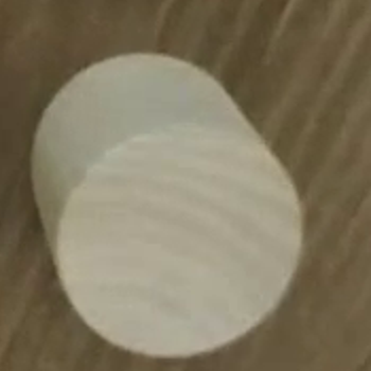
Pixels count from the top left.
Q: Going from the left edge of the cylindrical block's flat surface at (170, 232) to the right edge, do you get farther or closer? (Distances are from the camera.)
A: farther
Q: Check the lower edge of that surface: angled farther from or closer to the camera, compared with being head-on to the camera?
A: farther
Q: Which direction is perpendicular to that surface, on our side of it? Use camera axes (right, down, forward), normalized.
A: (0.15, 0.28, -0.95)
